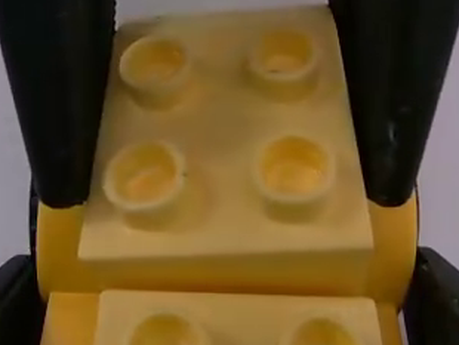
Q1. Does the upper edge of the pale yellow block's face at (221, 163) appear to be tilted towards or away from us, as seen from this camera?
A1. Away.

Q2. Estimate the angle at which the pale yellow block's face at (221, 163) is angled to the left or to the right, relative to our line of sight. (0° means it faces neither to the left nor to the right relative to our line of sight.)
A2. Left by 9 degrees.

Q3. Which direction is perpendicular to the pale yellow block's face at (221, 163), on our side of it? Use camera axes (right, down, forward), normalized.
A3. x=-0.13, y=-0.36, z=-0.92

